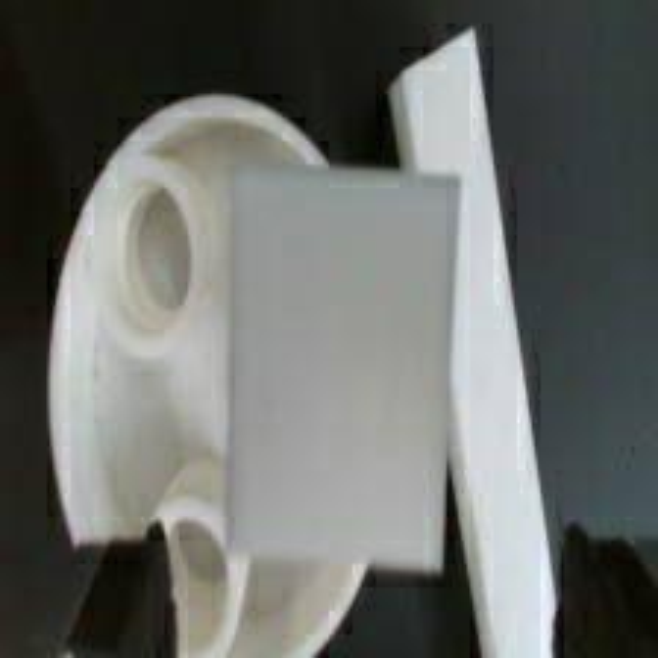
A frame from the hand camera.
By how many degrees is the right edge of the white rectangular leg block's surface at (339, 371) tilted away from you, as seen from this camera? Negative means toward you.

1

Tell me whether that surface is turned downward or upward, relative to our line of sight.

downward

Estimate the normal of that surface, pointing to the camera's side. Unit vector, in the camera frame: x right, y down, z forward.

(-0.01, 0.17, -0.99)

